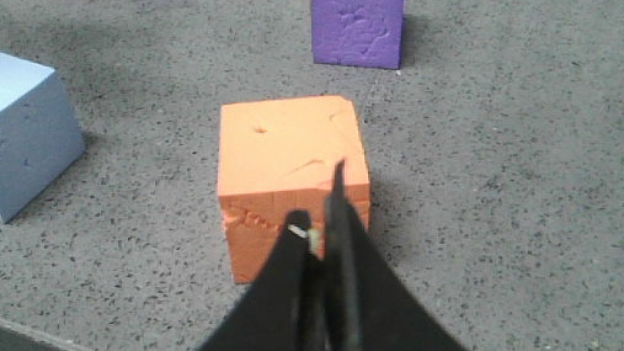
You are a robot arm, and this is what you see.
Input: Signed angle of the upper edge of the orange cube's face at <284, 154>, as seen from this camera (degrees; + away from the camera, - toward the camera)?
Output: 46
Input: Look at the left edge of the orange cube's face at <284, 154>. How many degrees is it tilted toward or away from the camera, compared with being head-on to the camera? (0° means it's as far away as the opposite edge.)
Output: 4° away from the camera
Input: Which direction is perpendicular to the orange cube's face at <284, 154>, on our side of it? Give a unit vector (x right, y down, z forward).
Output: [-0.02, -0.69, -0.72]
